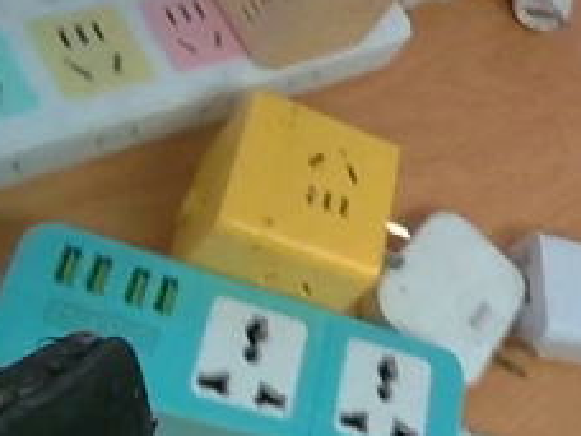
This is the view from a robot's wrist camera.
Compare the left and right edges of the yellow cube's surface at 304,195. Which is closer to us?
left
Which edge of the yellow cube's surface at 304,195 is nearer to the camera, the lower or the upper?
lower
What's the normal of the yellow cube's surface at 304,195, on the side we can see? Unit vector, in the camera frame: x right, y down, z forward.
x=0.39, y=-0.42, z=-0.82
